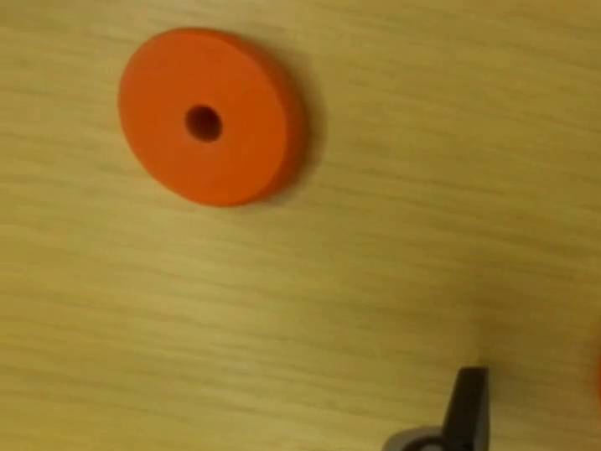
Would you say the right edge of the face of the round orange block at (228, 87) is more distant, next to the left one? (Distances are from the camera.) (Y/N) N
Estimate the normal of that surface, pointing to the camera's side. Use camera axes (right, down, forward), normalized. x=-0.34, y=0.24, z=-0.91
